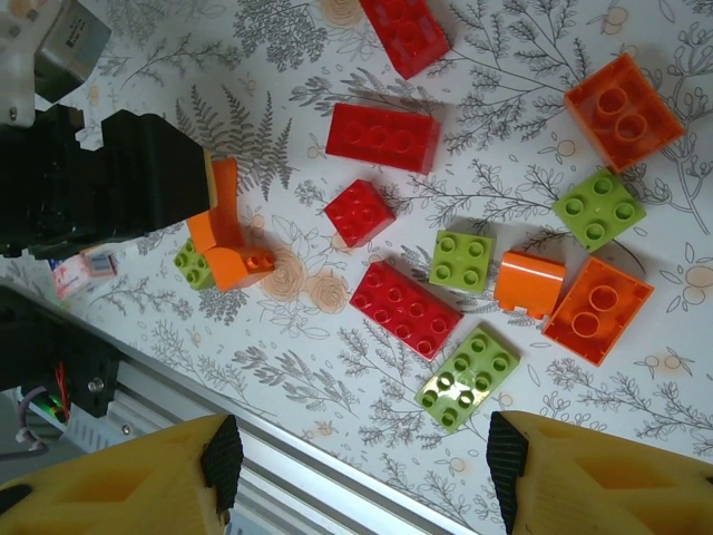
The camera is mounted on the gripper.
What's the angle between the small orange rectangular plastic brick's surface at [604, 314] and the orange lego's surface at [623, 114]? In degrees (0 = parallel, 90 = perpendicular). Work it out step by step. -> Normal (right, down, forward): (-0.43, -0.02, -0.90)
Other normal: (-0.48, 0.14, -0.87)
Result: 10°.
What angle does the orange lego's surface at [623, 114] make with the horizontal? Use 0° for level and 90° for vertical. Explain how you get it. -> Normal (right, down, forward): (-0.48, 0.14, -0.87)
Up: (-0.41, 0.08, -0.91)
Result: 6°.
